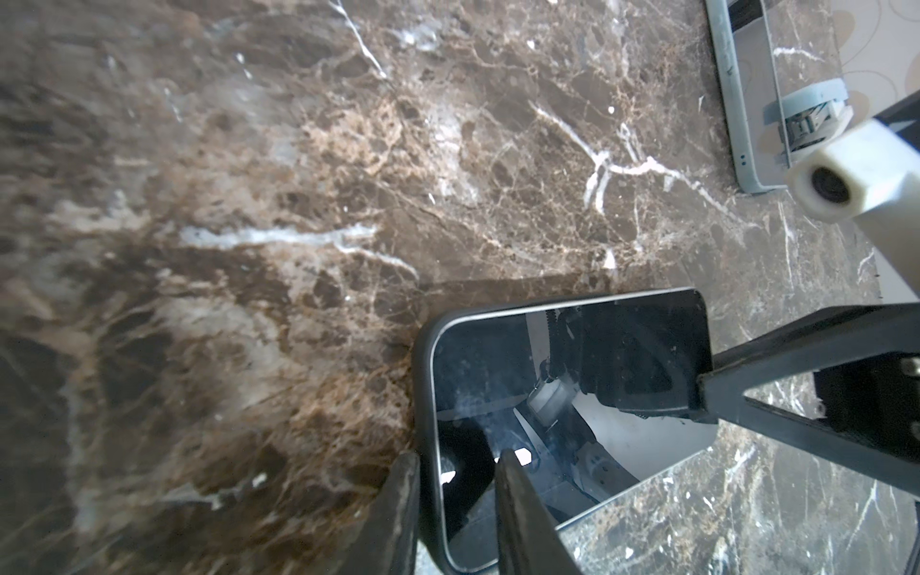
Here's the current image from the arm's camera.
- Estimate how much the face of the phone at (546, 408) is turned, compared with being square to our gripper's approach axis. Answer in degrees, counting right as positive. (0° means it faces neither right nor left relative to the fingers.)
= 30
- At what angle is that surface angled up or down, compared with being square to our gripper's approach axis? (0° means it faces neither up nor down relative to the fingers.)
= 31° up
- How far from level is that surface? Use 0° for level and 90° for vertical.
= 2°
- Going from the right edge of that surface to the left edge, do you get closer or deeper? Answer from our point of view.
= closer
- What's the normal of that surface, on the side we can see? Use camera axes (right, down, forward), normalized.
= (0.46, -0.07, -0.88)
